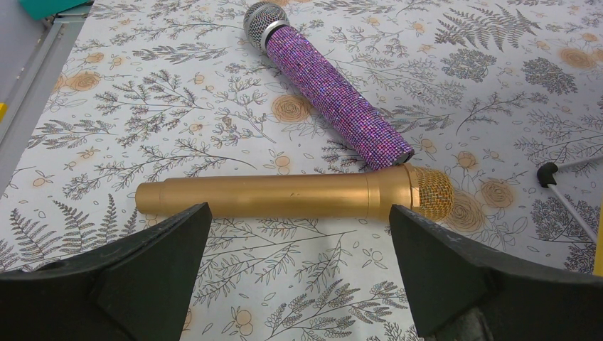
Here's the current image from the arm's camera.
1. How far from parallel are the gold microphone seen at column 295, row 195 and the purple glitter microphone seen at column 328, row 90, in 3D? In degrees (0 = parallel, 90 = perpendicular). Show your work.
Ends: right column 452, row 192; left column 135, row 197
Axis, left to right (right, down, forward): (1.00, -0.02, -0.05)
Other ends: lower column 400, row 166; upper column 250, row 7
Other axis, upper to lower: (0.56, 0.73, -0.40)
Result: 56 degrees
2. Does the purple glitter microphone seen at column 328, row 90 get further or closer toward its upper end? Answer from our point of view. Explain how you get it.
Ends: upper column 250, row 7; lower column 400, row 166
Axis, lower to upper (right, down, forward): (-0.56, -0.73, 0.40)
Result: further
